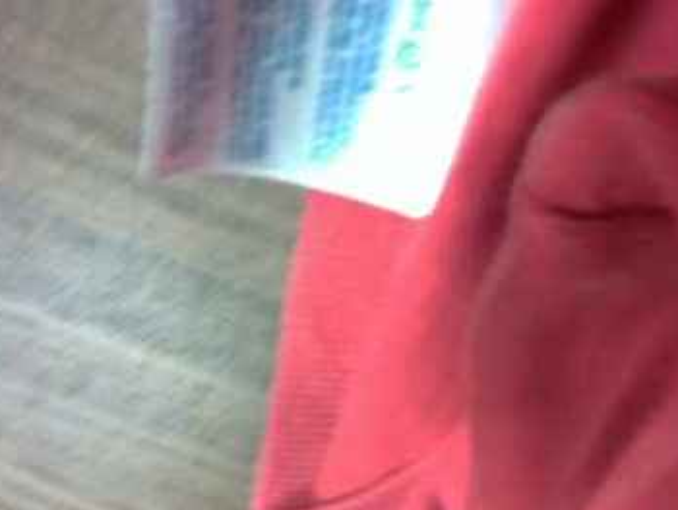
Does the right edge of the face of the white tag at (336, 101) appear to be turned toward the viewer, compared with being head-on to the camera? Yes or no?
Yes
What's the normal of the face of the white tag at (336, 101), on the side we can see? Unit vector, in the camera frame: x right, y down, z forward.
(-0.25, 0.29, -0.92)
